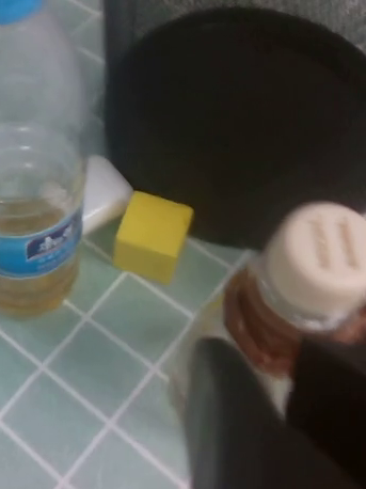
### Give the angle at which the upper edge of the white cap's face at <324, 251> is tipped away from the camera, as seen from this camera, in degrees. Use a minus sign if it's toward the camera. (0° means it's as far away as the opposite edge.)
29

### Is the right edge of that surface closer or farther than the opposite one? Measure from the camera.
Farther

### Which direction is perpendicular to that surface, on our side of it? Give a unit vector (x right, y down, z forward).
[0.19, -0.46, -0.87]

